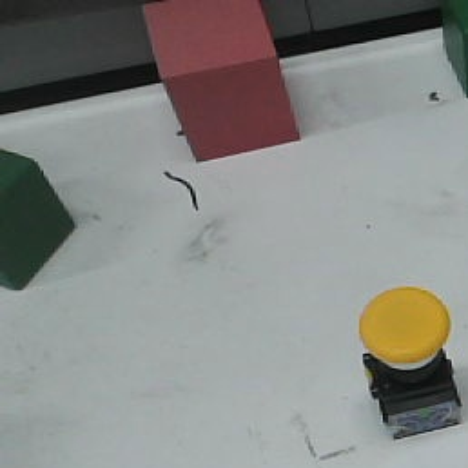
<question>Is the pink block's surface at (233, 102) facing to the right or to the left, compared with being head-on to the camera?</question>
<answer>Right</answer>
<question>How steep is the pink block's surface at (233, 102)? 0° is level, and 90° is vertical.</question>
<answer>88 degrees</answer>
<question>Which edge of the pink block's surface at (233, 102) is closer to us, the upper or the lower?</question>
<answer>Upper</answer>
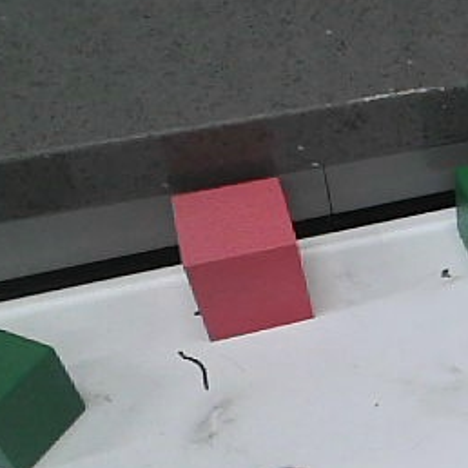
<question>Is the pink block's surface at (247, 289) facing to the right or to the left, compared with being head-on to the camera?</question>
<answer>Right</answer>
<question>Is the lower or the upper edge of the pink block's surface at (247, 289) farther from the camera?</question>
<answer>Lower</answer>
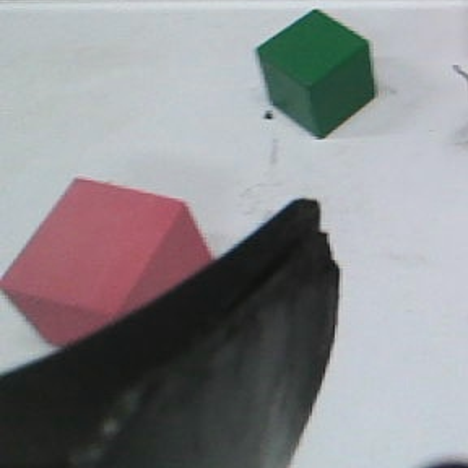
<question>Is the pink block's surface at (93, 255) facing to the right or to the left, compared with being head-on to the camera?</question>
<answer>Left</answer>
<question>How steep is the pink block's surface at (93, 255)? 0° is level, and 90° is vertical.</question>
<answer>2 degrees</answer>
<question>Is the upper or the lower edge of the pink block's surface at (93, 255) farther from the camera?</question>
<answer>Upper</answer>
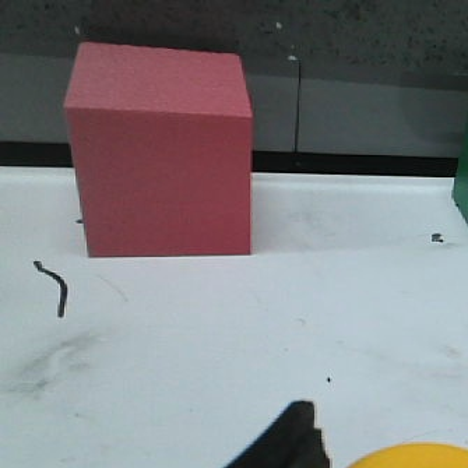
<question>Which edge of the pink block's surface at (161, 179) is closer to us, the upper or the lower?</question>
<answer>Upper</answer>
